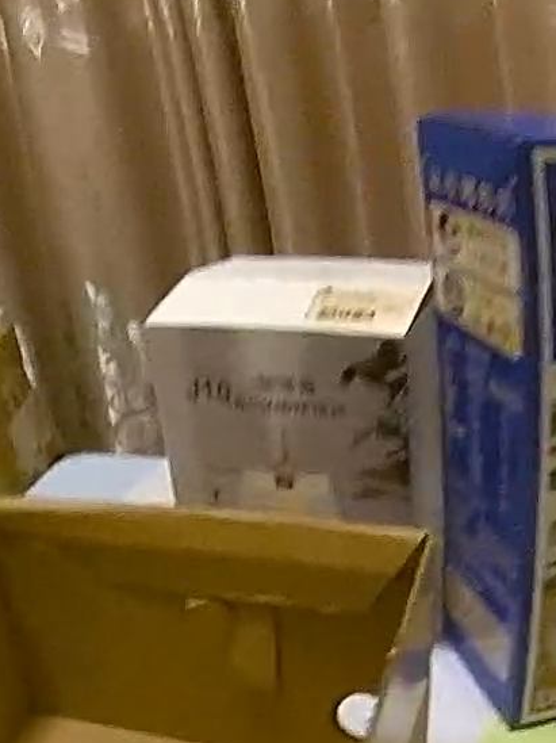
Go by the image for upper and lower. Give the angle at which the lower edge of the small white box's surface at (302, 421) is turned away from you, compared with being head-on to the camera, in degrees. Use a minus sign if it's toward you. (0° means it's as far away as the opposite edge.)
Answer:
24
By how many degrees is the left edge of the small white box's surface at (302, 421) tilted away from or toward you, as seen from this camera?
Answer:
20° away from me
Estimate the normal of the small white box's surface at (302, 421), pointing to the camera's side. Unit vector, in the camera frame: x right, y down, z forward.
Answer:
(-0.33, 0.34, -0.88)
